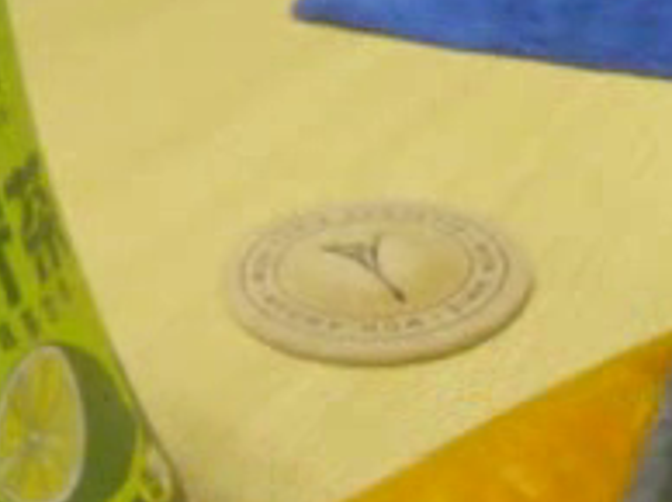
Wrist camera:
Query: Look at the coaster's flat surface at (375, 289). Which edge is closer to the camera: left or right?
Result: the right edge
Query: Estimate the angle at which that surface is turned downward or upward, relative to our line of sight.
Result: 57 degrees upward
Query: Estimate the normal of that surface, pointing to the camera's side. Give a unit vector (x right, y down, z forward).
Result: (-0.12, -0.85, -0.51)
